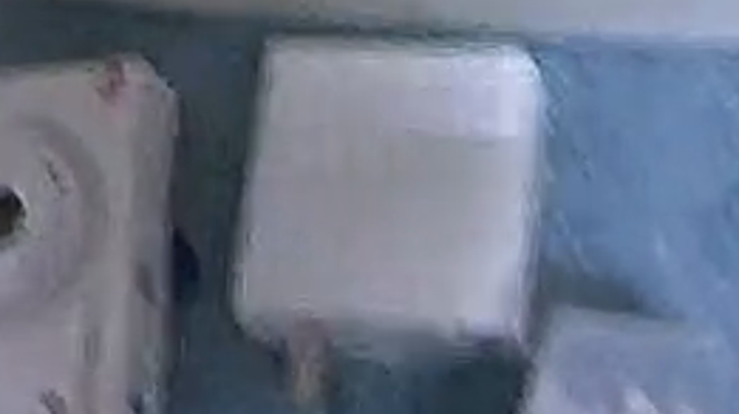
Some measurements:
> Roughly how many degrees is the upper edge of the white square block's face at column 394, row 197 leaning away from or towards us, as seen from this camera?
17 degrees away from us.
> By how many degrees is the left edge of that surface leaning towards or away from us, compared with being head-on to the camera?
11 degrees away from us.
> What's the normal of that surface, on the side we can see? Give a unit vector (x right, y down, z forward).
x=-0.19, y=-0.29, z=-0.94
